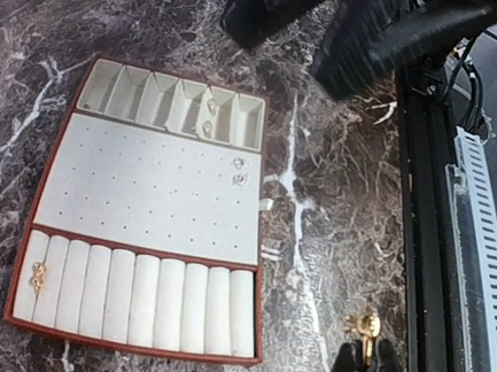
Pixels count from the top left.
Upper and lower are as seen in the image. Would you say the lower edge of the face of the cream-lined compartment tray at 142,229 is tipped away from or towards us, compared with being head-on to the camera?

towards

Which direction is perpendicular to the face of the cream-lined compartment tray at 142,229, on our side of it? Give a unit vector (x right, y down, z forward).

[0.25, -0.49, -0.84]

